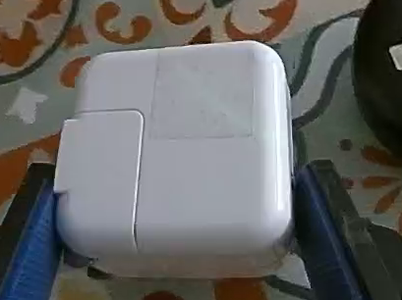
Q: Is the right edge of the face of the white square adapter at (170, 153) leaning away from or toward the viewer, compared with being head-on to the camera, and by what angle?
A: Toward by 12 degrees
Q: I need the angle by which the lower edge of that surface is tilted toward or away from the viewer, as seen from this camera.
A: Toward by 22 degrees
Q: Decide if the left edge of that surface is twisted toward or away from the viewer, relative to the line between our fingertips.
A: Away
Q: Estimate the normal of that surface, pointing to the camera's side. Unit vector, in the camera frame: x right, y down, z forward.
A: (-0.15, -0.37, -0.92)
